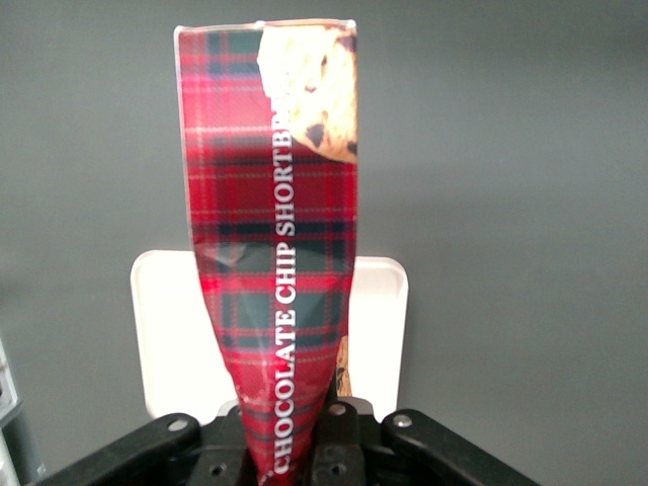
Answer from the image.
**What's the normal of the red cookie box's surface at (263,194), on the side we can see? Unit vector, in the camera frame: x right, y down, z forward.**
(0.00, 0.06, -1.00)

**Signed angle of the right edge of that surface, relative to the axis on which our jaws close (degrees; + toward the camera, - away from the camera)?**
0

